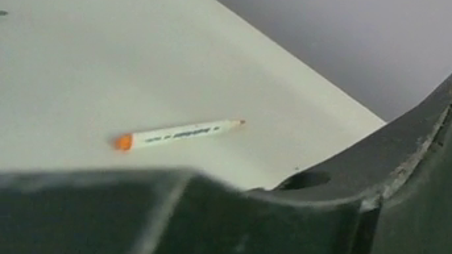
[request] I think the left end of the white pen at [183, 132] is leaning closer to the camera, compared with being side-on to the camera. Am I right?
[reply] yes
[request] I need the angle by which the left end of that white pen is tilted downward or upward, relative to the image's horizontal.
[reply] 9 degrees downward
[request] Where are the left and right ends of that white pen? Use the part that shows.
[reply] [113, 144] and [244, 122]
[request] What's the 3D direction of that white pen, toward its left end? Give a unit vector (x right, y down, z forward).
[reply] (-0.76, 0.10, -0.65)
